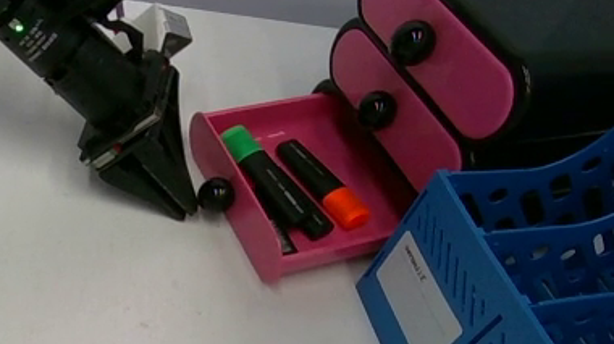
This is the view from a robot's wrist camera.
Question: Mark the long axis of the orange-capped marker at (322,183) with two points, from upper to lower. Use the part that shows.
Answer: (281,142) and (362,224)

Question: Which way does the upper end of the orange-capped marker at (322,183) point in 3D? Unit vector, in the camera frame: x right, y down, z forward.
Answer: (-0.64, -0.66, 0.40)

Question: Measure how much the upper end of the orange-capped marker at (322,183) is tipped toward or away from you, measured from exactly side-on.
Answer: 22 degrees away from me

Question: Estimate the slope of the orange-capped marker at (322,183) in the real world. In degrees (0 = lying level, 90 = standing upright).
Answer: 2 degrees

